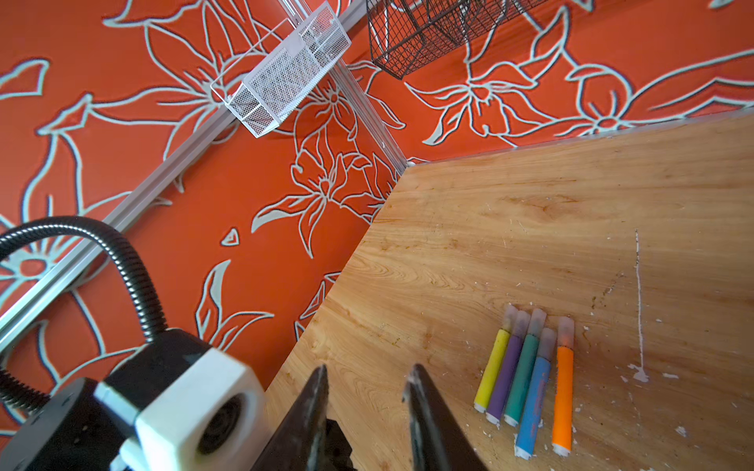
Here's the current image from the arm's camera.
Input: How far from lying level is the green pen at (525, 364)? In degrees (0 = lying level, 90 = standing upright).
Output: 2 degrees
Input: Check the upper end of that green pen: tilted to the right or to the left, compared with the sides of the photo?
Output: right
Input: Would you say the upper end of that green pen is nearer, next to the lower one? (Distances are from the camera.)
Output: no
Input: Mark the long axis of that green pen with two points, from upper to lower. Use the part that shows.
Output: (540, 309) and (510, 425)
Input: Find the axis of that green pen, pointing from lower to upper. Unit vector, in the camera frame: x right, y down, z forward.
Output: x=0.50, y=-0.77, z=0.40
